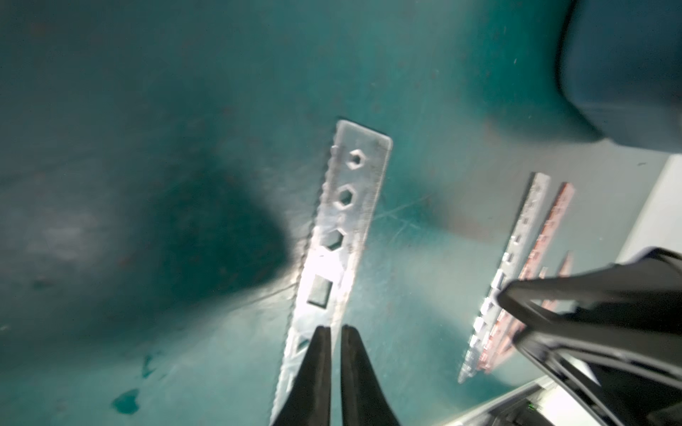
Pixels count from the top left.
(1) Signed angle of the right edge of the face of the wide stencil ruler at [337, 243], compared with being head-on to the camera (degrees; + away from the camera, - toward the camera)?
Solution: 32
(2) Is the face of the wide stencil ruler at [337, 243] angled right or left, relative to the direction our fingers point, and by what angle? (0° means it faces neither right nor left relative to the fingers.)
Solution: right by 29 degrees
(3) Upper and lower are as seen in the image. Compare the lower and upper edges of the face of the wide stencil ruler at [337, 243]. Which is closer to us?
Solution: upper
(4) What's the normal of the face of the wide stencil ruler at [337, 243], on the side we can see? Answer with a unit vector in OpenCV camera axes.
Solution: (0.49, 0.31, -0.81)
